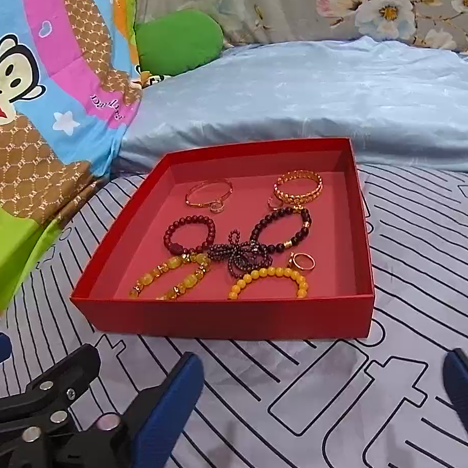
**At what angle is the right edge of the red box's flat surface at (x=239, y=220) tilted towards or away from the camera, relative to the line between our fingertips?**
2 degrees towards

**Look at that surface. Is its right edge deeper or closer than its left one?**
Closer

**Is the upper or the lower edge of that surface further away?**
Upper

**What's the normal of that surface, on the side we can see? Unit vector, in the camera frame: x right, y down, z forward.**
[-0.22, -0.76, -0.61]

